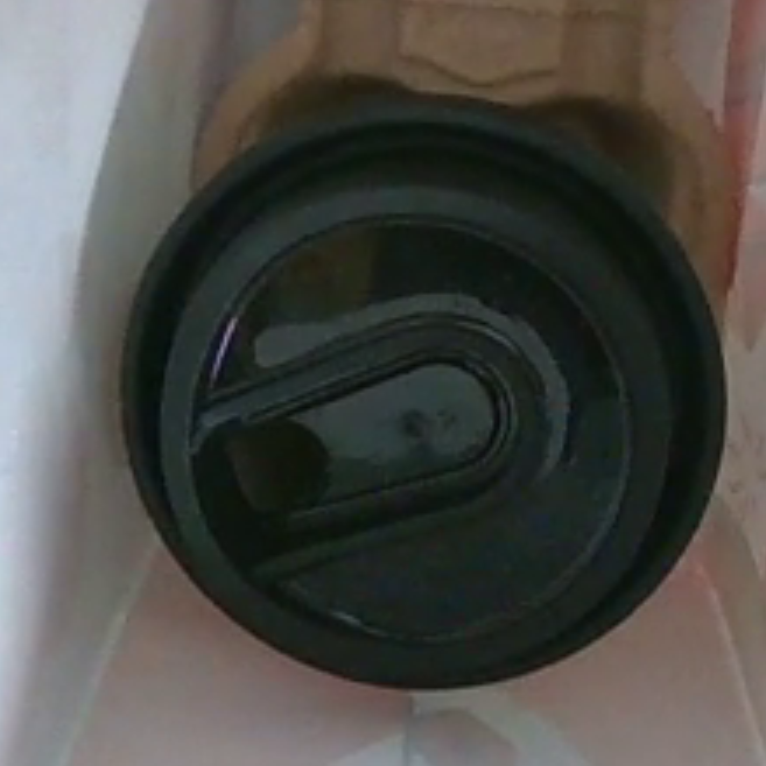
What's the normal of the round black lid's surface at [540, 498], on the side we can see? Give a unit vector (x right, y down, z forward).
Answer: (-0.06, 0.30, -0.95)
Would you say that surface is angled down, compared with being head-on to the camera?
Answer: Yes
